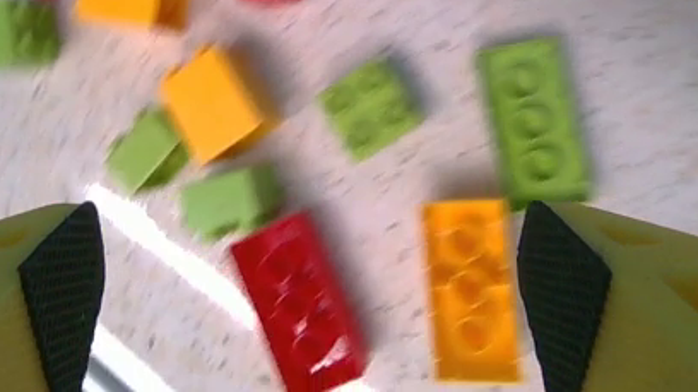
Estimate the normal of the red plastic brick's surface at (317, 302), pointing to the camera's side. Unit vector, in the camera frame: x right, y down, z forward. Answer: (-0.20, 0.09, -0.98)
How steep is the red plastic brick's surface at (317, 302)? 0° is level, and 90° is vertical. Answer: 2°
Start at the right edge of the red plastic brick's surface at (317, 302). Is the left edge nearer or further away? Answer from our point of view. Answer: further away
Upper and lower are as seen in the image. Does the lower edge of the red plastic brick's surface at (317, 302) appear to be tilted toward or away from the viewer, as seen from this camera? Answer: away from the viewer
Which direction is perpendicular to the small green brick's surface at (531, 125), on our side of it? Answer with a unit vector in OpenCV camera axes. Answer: (-0.25, 0.11, -0.96)
